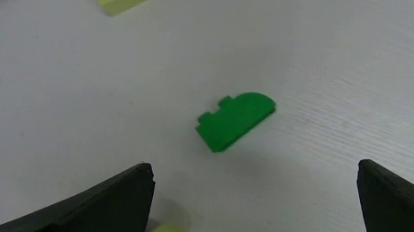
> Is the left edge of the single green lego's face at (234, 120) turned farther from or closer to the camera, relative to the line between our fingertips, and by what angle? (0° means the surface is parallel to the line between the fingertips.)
farther from the camera by 2°
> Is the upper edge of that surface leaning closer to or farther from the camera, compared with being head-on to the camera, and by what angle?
farther from the camera by 6°
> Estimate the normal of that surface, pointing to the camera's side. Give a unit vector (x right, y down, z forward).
(-0.20, -0.12, -0.97)
